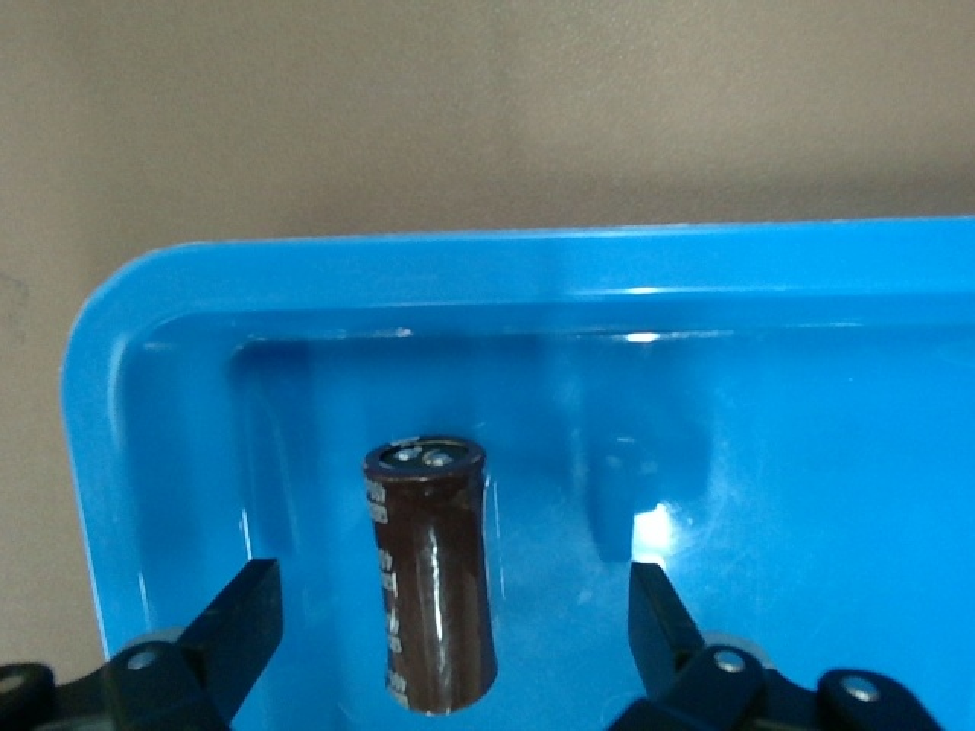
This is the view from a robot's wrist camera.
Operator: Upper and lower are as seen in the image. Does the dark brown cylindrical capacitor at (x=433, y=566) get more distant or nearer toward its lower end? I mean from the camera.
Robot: more distant
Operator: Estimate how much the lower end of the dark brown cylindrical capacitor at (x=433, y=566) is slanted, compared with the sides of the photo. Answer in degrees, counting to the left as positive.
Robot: -4
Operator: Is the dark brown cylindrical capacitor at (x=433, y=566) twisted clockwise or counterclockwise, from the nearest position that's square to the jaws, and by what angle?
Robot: CCW by 2 deg
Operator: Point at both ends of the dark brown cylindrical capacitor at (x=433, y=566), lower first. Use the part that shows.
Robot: (x=444, y=713) and (x=423, y=437)
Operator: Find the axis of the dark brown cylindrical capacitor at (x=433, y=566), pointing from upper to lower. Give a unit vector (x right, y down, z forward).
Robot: (0.05, 0.98, 0.19)
